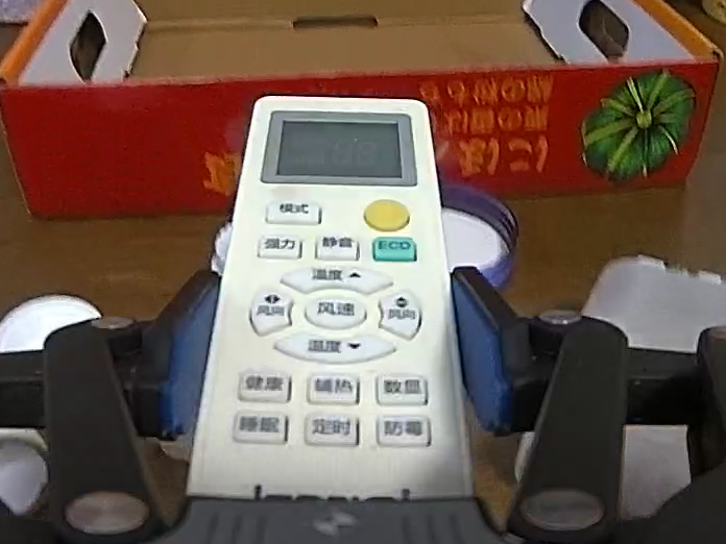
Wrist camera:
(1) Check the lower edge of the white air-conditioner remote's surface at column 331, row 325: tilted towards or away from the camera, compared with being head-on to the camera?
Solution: towards
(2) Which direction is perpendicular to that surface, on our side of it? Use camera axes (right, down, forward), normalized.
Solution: x=0.01, y=-0.70, z=-0.71
